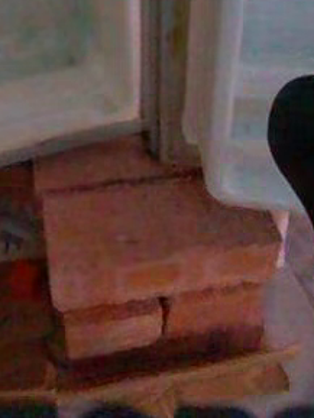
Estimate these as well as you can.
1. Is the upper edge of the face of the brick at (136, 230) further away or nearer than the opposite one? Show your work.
Normal (right, down, forward): [0.03, -0.53, -0.85]
Result: Further away.
